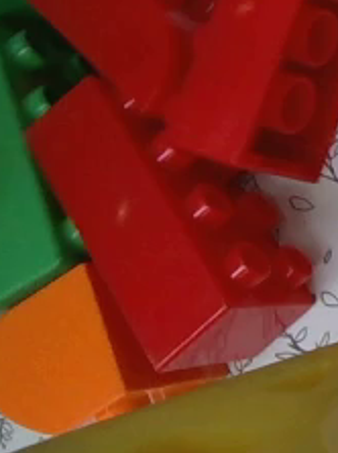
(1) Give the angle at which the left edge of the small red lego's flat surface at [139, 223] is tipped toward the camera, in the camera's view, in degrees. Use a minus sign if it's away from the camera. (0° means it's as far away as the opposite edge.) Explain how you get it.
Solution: Normal (right, down, forward): x=-0.63, y=-0.10, z=-0.77
Result: -41
